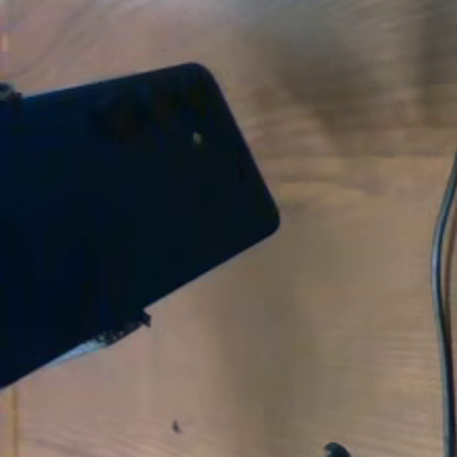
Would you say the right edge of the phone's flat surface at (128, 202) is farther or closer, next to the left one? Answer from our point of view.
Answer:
Farther
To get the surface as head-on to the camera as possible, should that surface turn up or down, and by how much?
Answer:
Turn it 11 degrees down
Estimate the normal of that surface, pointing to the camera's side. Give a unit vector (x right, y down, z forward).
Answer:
(0.58, -0.14, -0.80)
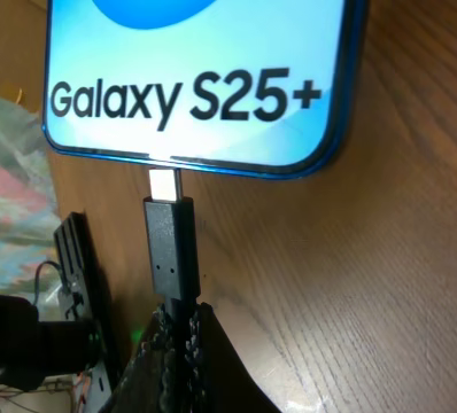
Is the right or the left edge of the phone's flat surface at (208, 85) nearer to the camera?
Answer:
The right edge
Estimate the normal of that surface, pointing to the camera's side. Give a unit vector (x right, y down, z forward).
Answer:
(-0.46, 0.02, -0.89)
